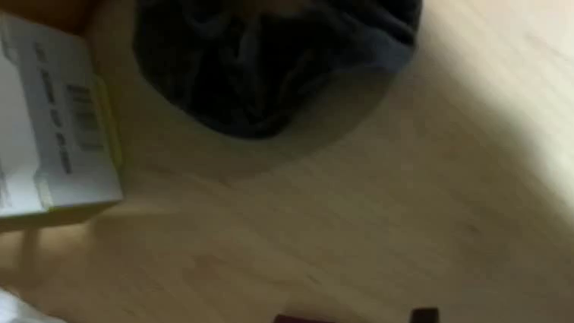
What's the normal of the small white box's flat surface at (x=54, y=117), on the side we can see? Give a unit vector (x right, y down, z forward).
[0.93, -0.14, -0.33]
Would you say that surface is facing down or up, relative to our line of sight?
up
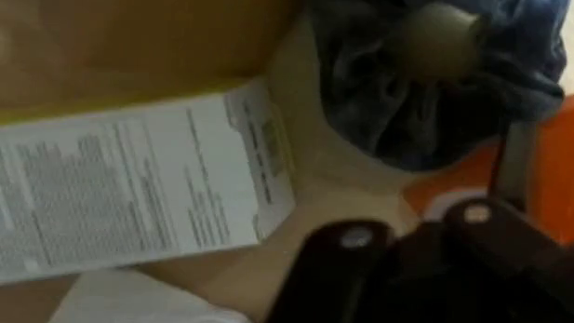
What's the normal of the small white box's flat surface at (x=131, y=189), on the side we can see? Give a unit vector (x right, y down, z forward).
[-0.33, 0.29, -0.90]
